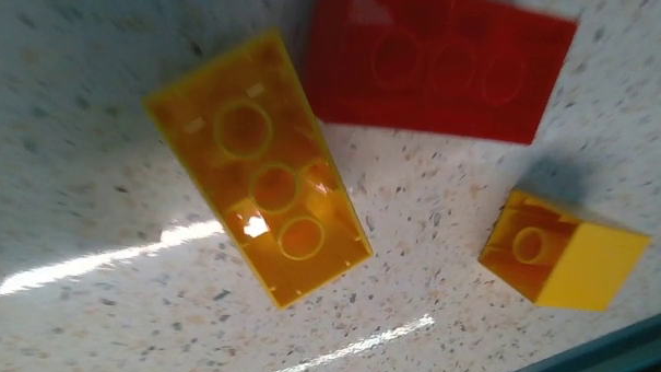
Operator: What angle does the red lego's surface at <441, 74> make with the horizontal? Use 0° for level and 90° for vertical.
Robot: 2°.
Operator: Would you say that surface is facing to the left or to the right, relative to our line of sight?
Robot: Right.
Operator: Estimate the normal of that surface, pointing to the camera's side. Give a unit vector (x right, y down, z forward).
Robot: (0.32, 0.32, -0.89)
